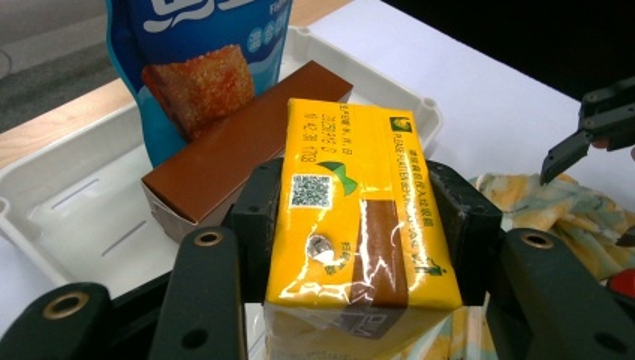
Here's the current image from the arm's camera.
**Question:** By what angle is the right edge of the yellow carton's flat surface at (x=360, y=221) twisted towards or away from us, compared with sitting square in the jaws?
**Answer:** 5 degrees away

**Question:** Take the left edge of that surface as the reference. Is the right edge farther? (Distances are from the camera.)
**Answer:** yep

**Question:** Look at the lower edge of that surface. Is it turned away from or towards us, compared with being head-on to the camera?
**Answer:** towards

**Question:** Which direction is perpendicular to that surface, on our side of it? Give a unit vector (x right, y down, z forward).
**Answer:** x=0.10, y=-0.61, z=-0.78

